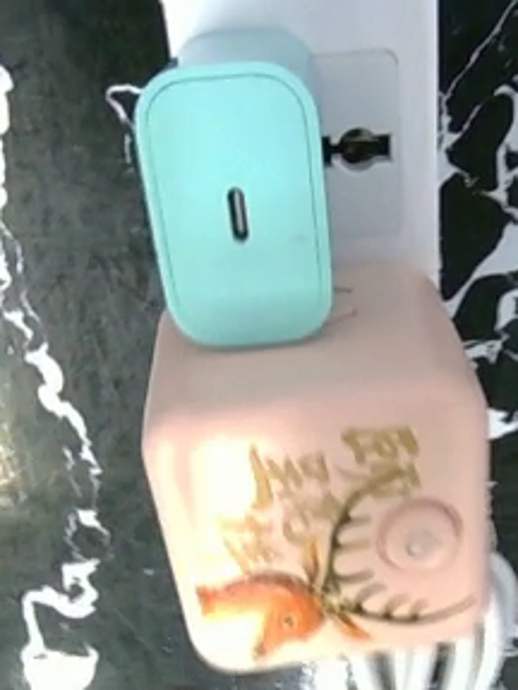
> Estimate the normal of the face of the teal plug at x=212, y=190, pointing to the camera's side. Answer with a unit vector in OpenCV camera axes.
[-0.03, 0.37, -0.93]
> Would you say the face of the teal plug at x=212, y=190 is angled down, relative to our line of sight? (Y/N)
Y
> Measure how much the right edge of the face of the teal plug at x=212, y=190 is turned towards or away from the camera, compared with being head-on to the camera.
towards by 4 degrees
